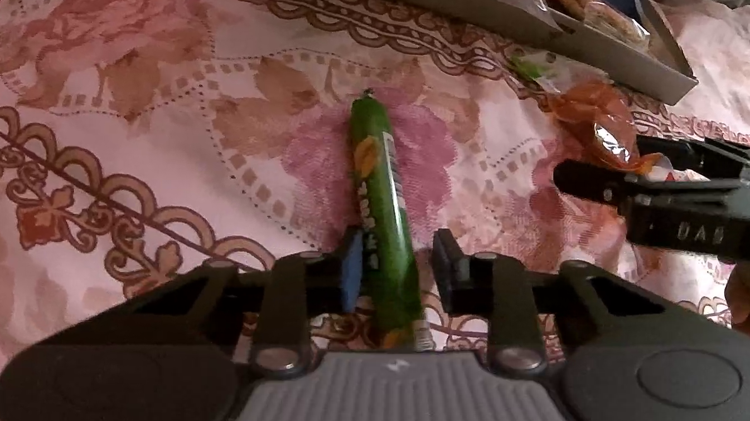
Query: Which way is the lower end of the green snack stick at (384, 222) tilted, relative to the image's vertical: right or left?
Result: Right.
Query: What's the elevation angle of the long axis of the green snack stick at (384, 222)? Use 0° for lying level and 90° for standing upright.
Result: 5 degrees.
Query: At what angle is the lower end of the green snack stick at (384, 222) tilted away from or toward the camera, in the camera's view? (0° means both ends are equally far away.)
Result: 32 degrees toward.
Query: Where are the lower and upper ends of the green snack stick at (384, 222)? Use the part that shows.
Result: (405, 353) and (365, 90)
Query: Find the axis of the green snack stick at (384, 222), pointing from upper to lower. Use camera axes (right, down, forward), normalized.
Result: (0.12, 0.86, -0.50)
